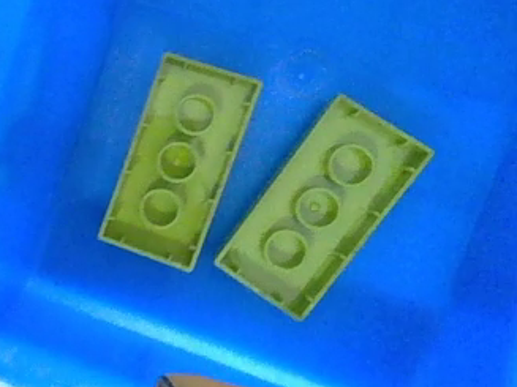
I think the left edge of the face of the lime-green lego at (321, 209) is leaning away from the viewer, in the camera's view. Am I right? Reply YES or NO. NO
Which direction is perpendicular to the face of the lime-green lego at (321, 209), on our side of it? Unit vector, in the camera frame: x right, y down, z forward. (0.10, 0.01, -0.99)
